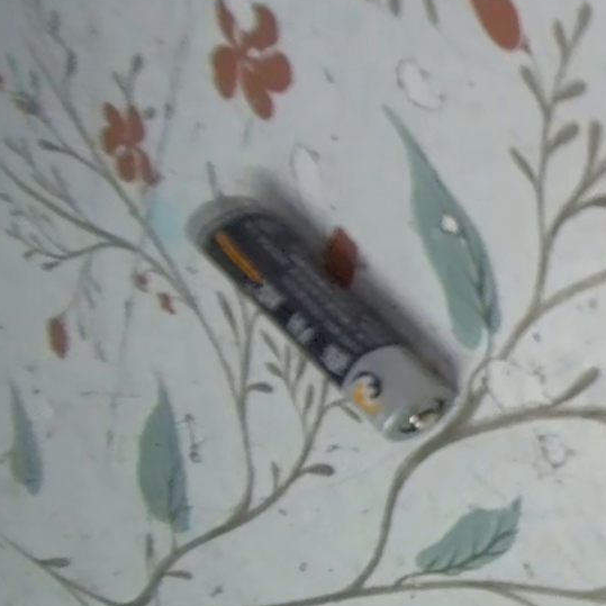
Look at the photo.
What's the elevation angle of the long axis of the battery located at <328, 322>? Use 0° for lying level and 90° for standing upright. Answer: 0 degrees
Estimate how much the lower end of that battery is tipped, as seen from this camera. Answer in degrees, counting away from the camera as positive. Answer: -33
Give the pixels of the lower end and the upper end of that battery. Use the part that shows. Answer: <427, 427> and <214, 201>
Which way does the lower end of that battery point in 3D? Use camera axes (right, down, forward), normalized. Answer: [0.50, 0.67, -0.55]
